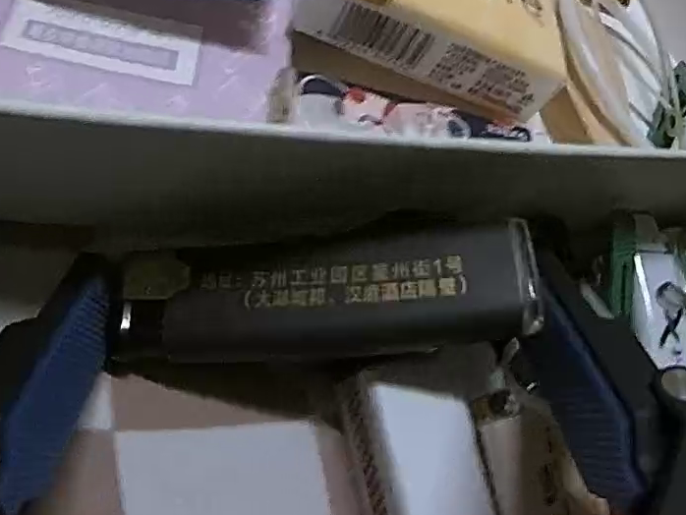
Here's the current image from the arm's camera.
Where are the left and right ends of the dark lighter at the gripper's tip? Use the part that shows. 116,321 and 537,270
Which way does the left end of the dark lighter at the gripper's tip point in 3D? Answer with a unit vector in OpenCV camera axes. x=-0.99, y=0.13, z=0.05
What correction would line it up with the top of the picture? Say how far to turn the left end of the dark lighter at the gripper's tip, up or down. turn it up by 7°
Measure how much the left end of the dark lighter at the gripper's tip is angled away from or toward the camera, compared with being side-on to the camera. away from the camera by 6°
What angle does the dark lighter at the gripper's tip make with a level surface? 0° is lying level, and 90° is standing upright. 25°
